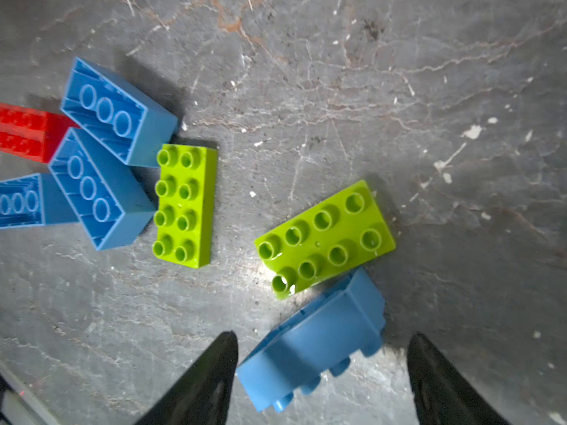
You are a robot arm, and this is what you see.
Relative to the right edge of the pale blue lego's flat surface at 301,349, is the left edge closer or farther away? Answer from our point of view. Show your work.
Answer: Normal (right, down, forward): [-0.44, 0.05, -0.89]
Result: Farther away
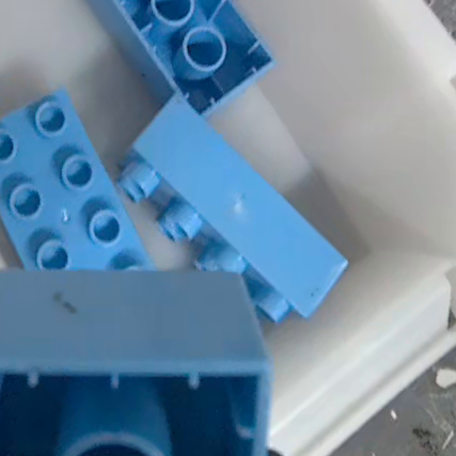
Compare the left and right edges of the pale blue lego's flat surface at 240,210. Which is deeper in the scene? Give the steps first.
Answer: Normal (right, down, forward): [0.29, -0.07, -0.95]
Result: Right
